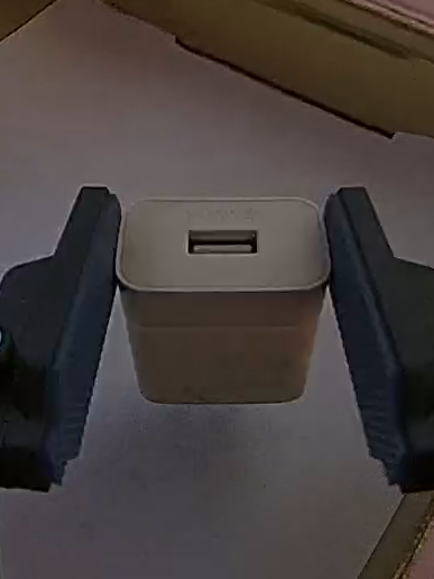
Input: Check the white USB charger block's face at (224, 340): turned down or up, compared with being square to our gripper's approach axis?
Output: down
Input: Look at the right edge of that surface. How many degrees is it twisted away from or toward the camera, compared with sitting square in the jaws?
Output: away by 2 degrees
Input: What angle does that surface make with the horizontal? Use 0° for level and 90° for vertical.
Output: 85 degrees
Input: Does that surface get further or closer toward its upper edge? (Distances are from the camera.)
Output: closer
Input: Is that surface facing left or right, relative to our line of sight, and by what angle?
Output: right by 5 degrees
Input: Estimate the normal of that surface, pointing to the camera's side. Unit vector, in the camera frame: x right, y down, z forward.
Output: x=0.04, y=0.79, z=-0.62
